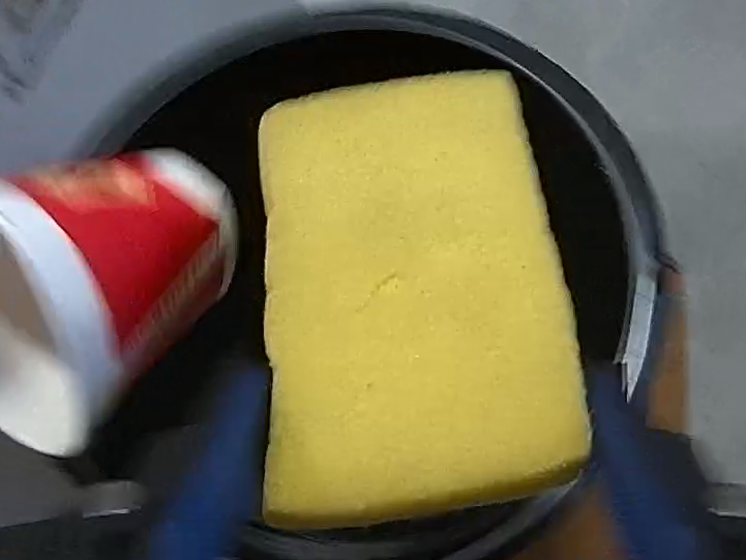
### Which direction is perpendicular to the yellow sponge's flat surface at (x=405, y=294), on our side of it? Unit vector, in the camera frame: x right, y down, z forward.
[-0.12, -0.50, -0.86]

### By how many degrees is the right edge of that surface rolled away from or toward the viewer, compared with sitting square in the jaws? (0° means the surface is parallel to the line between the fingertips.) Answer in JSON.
{"direction": "toward", "degrees": 3}

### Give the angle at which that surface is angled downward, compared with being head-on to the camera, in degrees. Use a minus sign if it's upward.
-29

